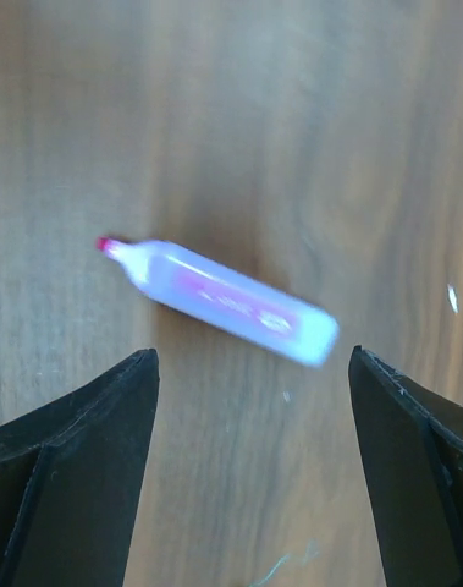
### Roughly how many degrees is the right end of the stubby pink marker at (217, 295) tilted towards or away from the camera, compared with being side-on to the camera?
Away from the camera by 8°.

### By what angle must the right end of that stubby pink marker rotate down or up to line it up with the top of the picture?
Turn it up by 25°.

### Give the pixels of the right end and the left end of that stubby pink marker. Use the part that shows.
(331, 347) and (98, 240)

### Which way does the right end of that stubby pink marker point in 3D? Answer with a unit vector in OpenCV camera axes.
[0.90, 0.41, 0.15]

